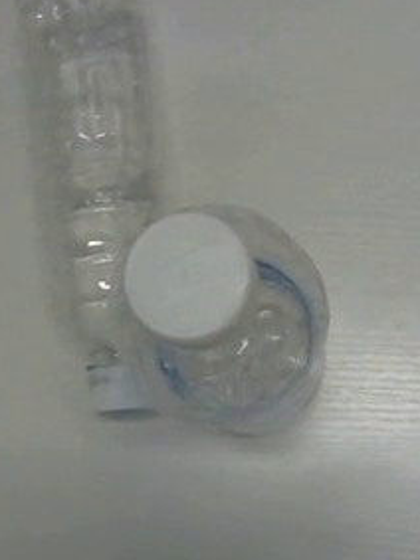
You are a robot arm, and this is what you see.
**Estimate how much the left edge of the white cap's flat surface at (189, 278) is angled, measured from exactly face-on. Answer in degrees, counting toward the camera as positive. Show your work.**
Normal (right, down, forward): (-0.10, -0.22, -0.97)
Result: -8

